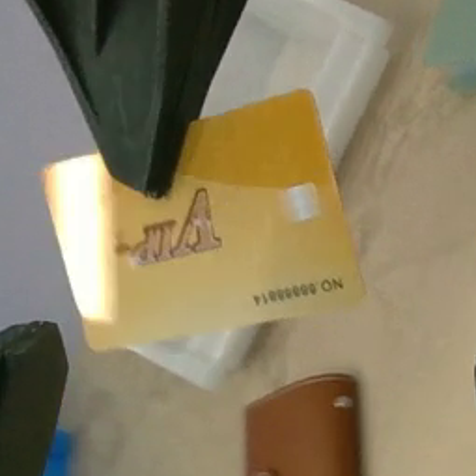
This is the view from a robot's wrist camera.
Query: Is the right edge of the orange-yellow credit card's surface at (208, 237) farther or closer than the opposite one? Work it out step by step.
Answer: Normal (right, down, forward): [-0.24, 0.14, -0.96]
Result: closer
